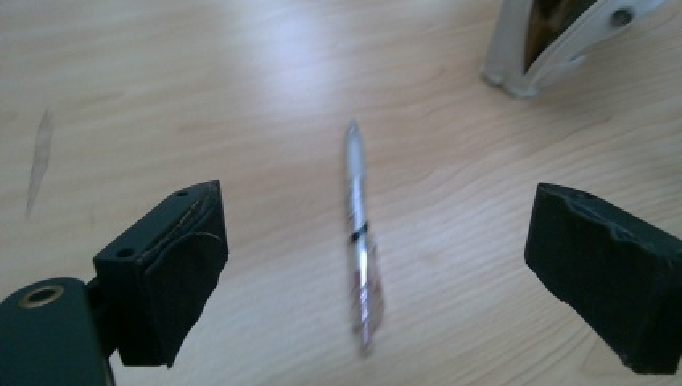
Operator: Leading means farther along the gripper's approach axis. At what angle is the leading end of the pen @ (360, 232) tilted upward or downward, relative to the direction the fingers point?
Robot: 39 degrees up
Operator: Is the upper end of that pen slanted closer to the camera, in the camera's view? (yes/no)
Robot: No
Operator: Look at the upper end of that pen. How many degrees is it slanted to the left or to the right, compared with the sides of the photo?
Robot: 6 degrees left
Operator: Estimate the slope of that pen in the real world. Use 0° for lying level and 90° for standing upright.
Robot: 1 degree
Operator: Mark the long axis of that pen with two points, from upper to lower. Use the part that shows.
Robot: (349, 121) and (372, 351)
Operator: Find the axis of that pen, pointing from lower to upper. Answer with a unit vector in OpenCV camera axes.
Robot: x=-0.06, y=-0.84, z=0.55
